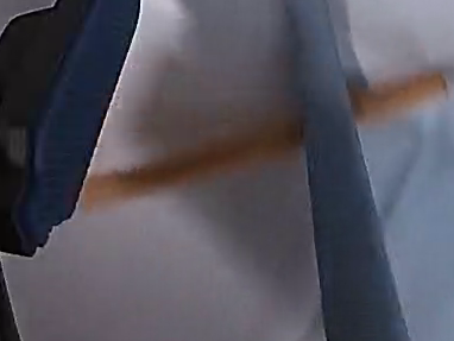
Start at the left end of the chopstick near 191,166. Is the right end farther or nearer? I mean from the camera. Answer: nearer
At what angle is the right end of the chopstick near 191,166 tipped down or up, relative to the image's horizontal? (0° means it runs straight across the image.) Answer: up by 17°
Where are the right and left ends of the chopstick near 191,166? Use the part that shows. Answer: 305,127 and 76,197
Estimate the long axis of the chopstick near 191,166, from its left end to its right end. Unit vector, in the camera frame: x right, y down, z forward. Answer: [0.92, -0.33, -0.21]
